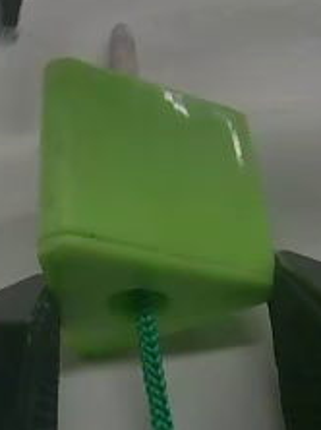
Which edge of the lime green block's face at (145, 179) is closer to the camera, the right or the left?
left
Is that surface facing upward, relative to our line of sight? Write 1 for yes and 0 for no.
1
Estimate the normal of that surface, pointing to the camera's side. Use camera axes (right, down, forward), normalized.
[0.40, -0.55, -0.73]
